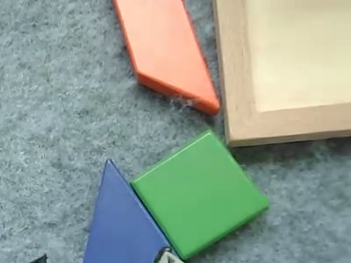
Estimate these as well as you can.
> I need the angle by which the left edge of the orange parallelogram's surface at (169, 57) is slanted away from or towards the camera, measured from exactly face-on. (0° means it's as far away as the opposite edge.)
Towards the camera by 1 degree
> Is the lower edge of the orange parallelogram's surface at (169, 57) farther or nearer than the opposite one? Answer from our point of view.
Nearer
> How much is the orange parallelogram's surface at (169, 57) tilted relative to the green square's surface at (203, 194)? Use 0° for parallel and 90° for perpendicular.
1 degree
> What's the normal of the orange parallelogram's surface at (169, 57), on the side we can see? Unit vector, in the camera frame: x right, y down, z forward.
[0.05, -0.35, -0.94]
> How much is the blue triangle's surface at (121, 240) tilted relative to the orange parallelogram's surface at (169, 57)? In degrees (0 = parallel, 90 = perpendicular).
4 degrees
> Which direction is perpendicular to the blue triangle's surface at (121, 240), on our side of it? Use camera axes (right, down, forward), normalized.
[-0.01, -0.33, -0.94]
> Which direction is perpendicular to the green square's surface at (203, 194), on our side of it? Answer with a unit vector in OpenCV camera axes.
[0.04, -0.35, -0.94]
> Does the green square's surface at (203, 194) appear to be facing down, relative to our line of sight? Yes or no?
No
